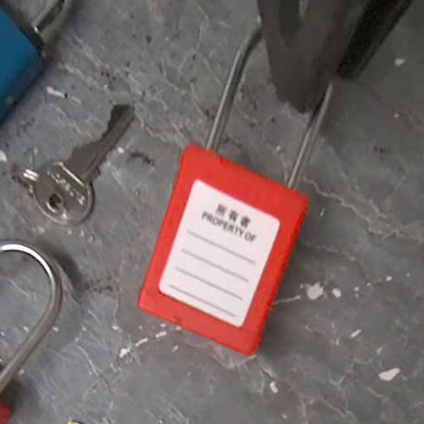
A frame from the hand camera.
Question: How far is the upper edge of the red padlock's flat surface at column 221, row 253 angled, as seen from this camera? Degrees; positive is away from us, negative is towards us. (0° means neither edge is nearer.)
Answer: 16

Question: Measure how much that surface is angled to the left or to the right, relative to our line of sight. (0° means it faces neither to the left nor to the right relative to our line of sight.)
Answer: 4 deg to the right.

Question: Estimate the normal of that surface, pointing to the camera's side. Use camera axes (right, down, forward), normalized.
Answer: (0.04, -0.33, -0.94)

